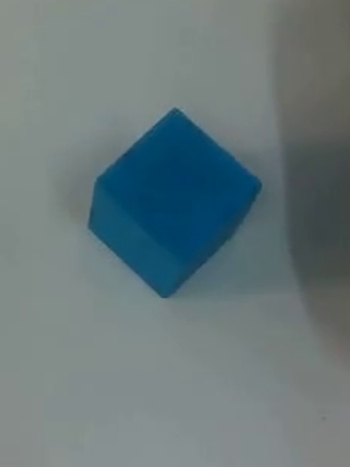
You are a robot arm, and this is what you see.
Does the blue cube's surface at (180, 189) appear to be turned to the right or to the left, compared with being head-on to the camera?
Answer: right
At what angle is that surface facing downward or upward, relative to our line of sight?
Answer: up by 24°
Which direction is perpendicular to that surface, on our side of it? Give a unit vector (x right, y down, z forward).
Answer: x=0.15, y=-0.36, z=-0.92
